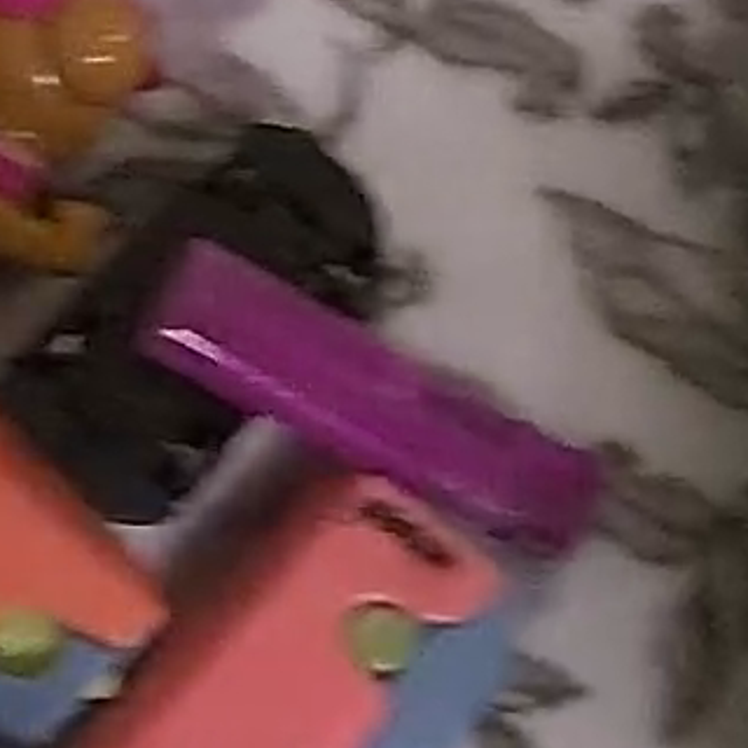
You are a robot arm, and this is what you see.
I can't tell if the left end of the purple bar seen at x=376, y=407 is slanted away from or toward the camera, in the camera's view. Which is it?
toward
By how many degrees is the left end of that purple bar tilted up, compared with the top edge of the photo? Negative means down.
29
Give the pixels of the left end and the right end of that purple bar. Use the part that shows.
x=163, y=288 and x=591, y=522
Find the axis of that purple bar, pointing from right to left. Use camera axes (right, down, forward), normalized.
[-0.81, -0.46, -0.37]
